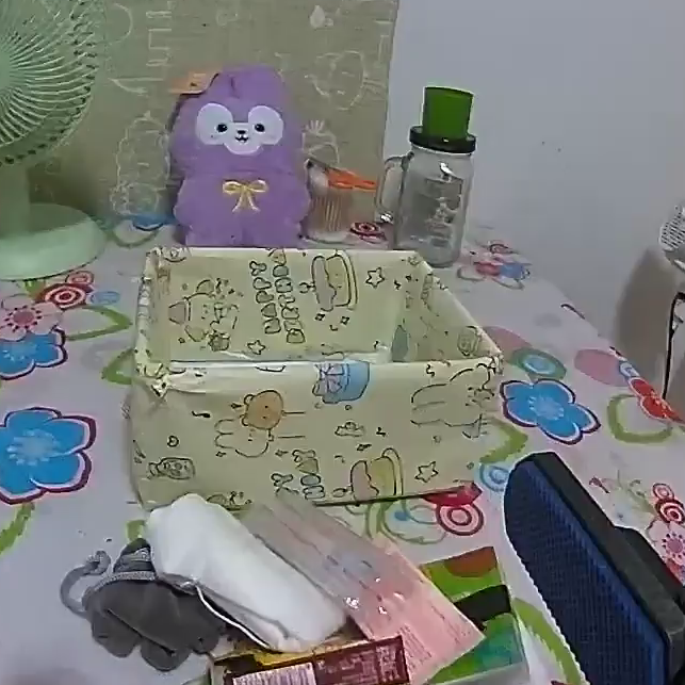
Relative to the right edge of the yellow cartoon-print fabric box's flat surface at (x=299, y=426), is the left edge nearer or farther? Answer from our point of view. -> Nearer.
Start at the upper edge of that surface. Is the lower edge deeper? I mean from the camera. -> Yes.
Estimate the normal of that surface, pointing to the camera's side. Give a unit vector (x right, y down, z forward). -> [0.26, 0.53, -0.81]
